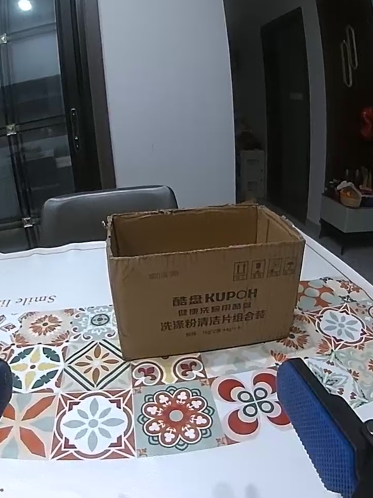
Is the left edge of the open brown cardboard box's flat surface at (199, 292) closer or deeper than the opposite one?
Closer.
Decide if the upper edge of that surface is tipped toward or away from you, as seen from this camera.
Toward.
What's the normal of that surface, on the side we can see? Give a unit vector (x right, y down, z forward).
(0.18, 0.43, -0.89)
